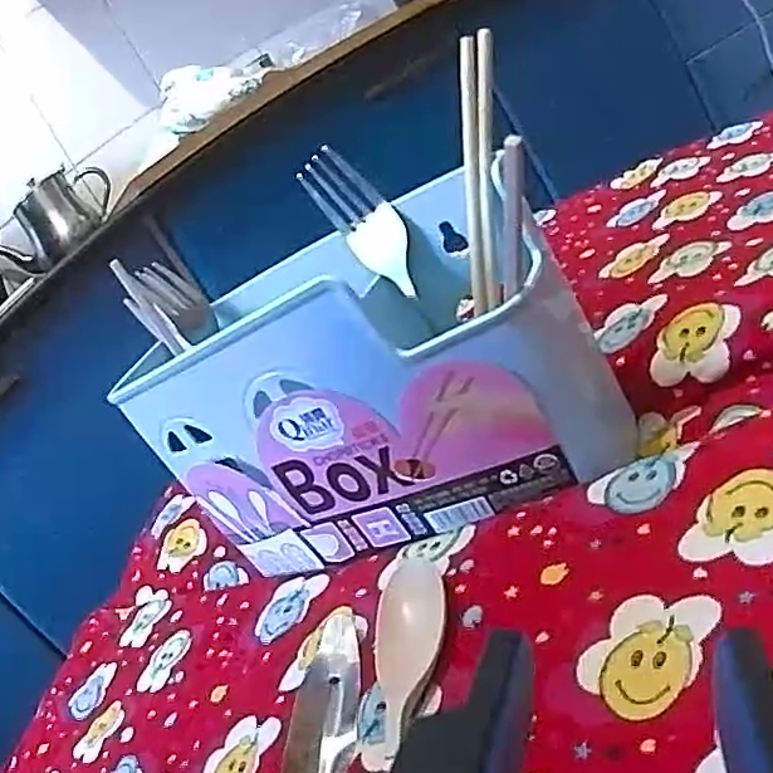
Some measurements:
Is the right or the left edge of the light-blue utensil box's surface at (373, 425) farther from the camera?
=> left
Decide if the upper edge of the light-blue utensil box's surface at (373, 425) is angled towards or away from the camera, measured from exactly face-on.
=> towards
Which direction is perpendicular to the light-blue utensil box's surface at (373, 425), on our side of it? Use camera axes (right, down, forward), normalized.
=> (-0.28, 0.54, -0.80)
